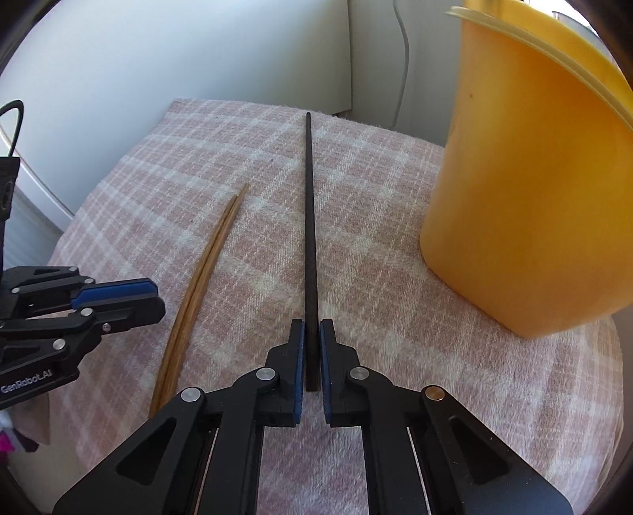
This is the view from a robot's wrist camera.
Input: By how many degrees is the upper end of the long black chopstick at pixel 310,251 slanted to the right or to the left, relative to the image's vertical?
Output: Left by 1 degree.
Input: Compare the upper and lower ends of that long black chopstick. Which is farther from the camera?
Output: Upper.
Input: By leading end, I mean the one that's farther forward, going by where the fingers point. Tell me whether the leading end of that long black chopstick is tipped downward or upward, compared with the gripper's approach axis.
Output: Up.
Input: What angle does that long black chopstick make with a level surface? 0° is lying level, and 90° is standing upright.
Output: 0 degrees.
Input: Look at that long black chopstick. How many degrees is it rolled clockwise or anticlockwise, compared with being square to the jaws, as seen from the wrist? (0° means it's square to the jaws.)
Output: Anticlockwise by 2 degrees.
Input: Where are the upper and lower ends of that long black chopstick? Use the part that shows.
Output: 308,112 and 313,391
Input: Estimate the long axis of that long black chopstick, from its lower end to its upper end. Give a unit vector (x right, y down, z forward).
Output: (-0.03, -0.88, 0.47)
